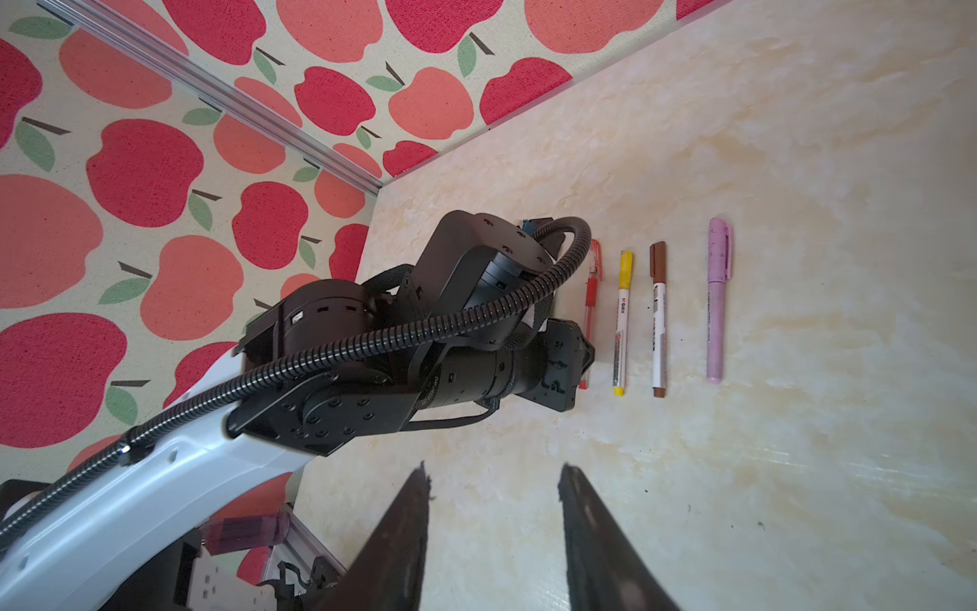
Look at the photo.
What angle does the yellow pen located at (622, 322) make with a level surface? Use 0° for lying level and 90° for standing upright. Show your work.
Ends: upper (627, 250); lower (617, 396)
Axis, lower to upper (right, down, forward): (0.16, -0.97, 0.19)
Up: (-0.67, -0.28, -0.69)
Result: 2°
